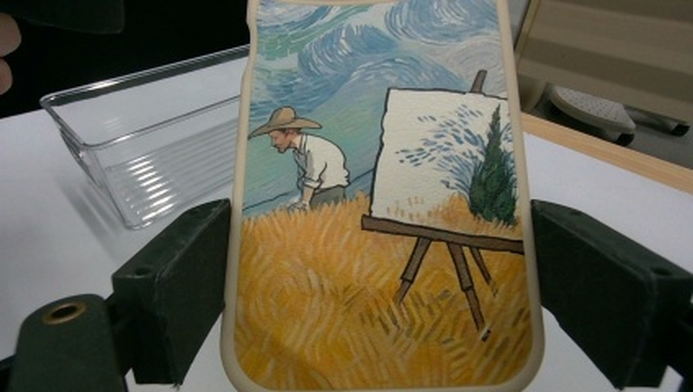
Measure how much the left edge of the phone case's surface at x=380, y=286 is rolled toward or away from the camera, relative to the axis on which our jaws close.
2° away from the camera
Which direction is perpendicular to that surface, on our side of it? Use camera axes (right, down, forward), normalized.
x=-0.03, y=-0.14, z=-0.99
